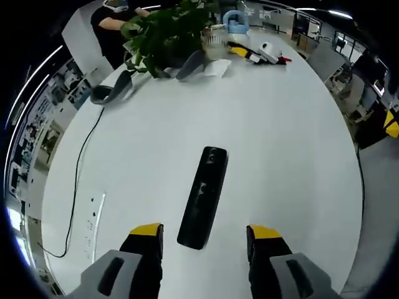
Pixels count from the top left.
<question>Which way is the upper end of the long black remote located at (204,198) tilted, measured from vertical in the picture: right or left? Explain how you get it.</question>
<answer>Ends: upper (217,147); lower (190,248)
Result: Right</answer>
